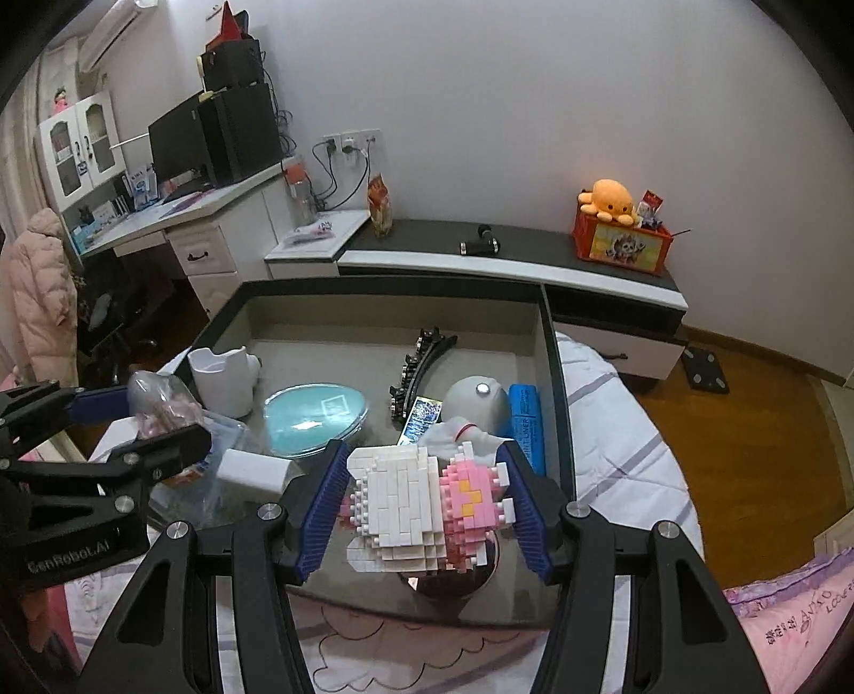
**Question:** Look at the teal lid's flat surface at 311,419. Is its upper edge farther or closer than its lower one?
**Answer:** farther

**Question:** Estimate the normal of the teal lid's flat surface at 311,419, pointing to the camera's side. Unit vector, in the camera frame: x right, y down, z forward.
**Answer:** x=0.02, y=-0.69, z=-0.73

